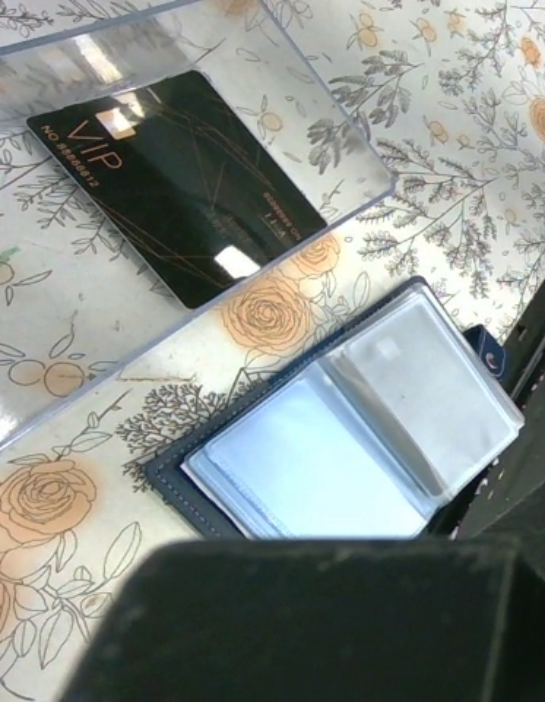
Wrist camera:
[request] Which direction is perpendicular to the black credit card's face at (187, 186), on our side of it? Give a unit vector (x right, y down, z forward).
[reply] x=0.35, y=-0.24, z=-0.91
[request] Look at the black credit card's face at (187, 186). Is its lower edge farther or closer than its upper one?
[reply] closer
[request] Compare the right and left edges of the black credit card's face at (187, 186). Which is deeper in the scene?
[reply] the right edge
